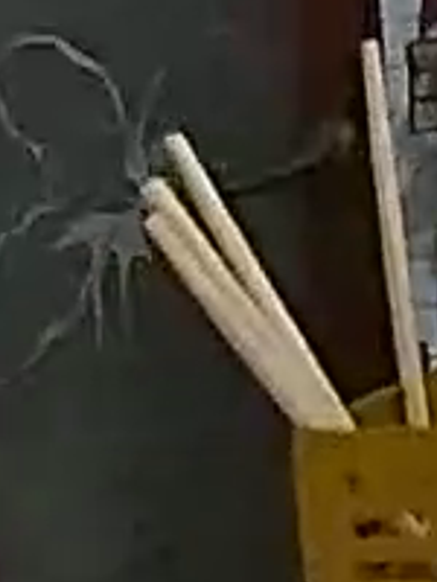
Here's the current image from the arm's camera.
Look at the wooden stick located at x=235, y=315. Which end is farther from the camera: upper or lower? lower
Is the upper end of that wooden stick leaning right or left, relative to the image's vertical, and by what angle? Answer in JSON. {"direction": "left", "degrees": 39}
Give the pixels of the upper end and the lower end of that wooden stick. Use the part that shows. x=137, y=192 and x=334, y=437
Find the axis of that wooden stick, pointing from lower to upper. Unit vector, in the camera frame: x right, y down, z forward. x=-0.61, y=-0.74, z=-0.28
